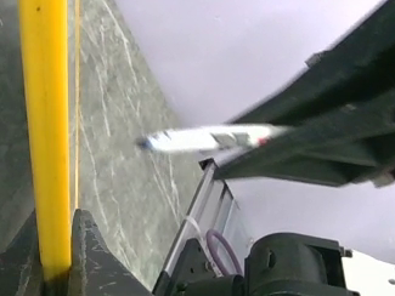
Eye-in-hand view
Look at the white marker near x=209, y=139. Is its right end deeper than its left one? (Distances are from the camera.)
yes
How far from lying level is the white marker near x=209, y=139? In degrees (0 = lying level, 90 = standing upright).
25°
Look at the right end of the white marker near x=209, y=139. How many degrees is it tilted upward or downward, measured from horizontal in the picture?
up by 5°
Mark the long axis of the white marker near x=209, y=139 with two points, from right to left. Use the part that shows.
x=287, y=133 and x=136, y=145
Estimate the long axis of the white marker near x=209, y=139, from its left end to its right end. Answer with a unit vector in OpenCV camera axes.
(0.71, -0.07, 0.71)
